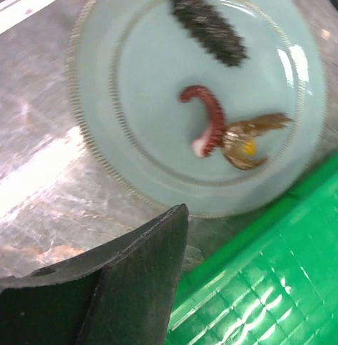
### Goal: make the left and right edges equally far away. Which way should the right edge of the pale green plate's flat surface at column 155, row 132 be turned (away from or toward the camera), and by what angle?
Turn it 5 degrees toward the camera

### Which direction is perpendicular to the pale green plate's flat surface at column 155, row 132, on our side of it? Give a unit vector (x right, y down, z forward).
(0.12, 0.15, -0.98)

